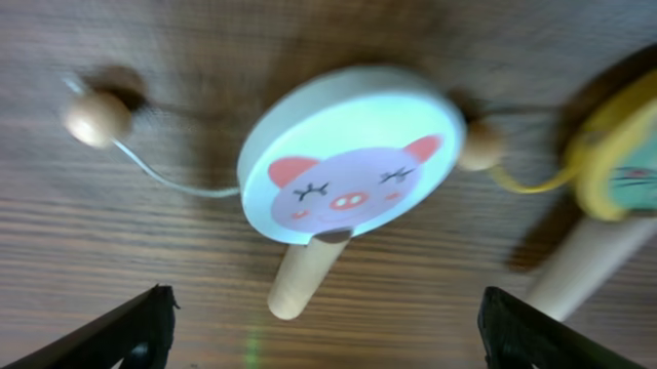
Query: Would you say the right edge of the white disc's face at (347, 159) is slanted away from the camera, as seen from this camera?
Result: Yes
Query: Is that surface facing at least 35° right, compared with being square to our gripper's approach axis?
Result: No
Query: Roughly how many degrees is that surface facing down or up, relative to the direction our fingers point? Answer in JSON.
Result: {"direction": "down", "degrees": 26}
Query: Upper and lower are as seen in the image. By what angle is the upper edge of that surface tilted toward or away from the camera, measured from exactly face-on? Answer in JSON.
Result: {"direction": "toward", "degrees": 49}
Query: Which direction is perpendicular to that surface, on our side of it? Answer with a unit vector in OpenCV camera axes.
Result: x=0.27, y=0.76, z=-0.59
